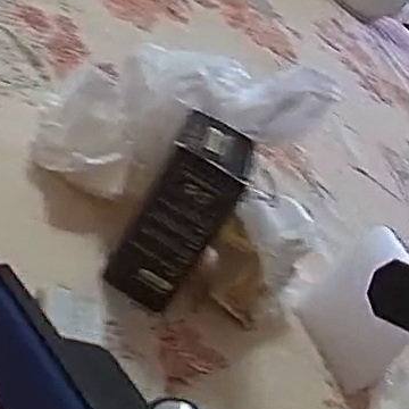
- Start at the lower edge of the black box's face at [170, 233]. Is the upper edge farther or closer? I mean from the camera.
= Closer
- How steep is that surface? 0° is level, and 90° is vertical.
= 88 deg
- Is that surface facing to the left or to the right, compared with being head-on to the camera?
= Left
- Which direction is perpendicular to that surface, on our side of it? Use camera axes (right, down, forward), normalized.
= x=-0.16, y=0.51, z=-0.84
